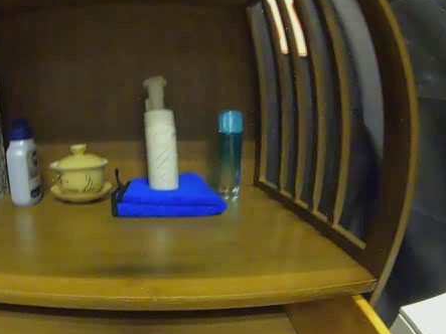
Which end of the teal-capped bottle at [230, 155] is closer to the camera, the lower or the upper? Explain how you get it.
Ends: upper [231, 109]; lower [226, 200]
Axis, lower to upper (right, down, forward): [0.08, -0.96, -0.26]
Result: the upper end
